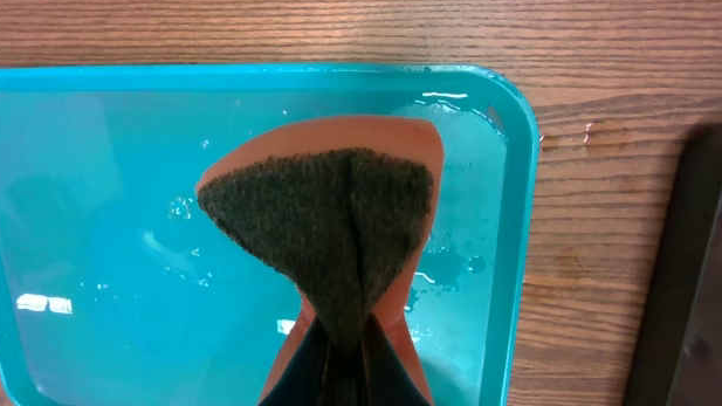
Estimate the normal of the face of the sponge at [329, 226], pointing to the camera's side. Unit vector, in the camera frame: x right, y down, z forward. (0.05, 0.09, -1.00)
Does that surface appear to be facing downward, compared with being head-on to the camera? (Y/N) Y
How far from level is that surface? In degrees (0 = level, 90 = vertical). 13°
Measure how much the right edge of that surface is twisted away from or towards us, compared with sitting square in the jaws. away from us by 1°
